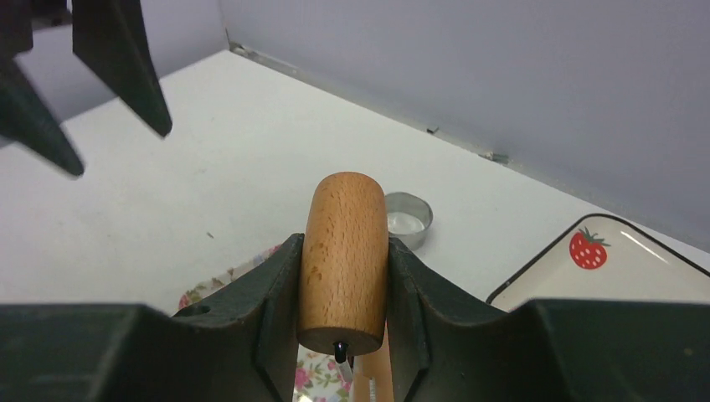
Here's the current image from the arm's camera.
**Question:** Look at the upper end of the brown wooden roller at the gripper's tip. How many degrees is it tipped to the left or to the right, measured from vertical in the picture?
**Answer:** right by 4°

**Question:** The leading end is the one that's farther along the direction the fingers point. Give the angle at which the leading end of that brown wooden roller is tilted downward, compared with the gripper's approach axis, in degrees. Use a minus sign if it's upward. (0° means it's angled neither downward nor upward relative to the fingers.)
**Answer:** 2

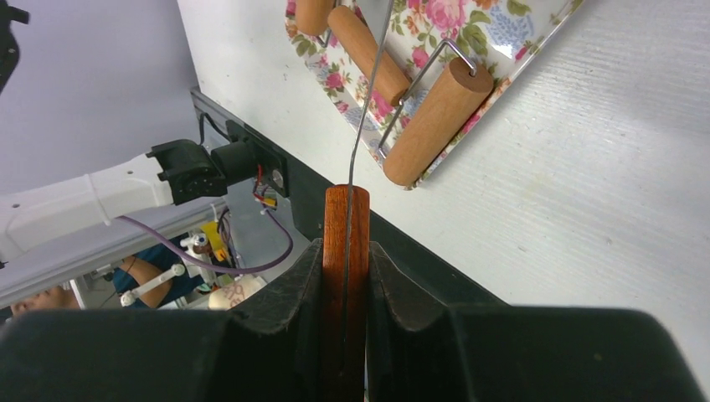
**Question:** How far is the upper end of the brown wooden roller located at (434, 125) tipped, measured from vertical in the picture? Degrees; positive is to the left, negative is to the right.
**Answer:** -36

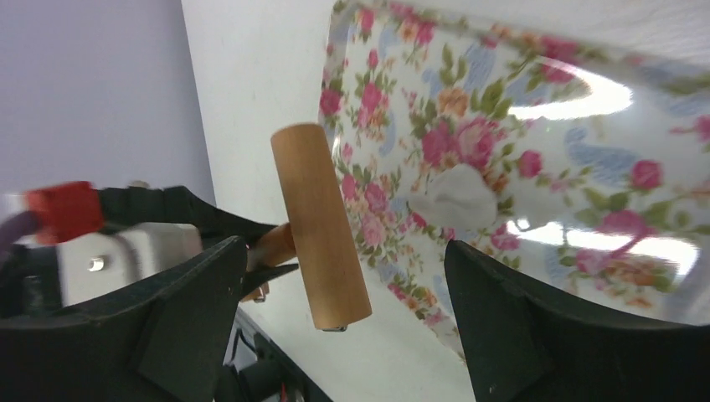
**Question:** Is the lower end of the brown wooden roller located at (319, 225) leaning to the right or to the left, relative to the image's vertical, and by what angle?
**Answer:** right by 14°

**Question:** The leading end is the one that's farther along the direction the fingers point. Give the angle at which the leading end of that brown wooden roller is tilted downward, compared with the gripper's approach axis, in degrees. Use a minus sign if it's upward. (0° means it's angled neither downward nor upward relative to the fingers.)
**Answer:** -29

